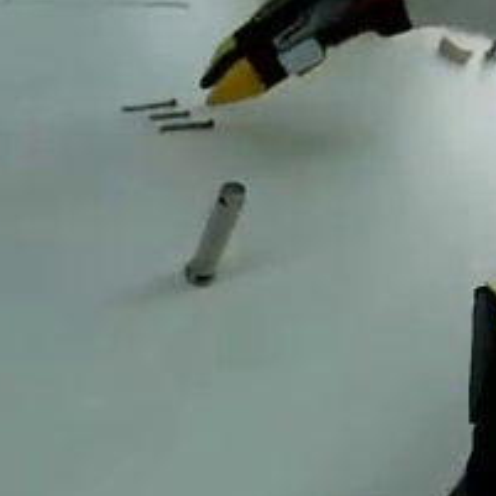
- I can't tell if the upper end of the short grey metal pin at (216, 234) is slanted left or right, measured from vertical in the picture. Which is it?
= Right.
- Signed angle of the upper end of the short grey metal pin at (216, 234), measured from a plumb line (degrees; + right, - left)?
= -1
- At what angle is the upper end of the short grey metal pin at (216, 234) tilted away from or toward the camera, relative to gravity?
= 0 degrees.
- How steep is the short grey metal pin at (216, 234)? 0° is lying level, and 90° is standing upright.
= 89 degrees.
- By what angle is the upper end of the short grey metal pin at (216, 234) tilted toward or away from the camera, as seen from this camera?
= 40 degrees toward the camera.
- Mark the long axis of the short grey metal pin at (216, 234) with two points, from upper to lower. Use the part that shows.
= (237, 182) and (194, 285)
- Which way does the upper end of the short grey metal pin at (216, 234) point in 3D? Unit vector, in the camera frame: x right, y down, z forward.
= x=0.33, y=-0.70, z=-0.64
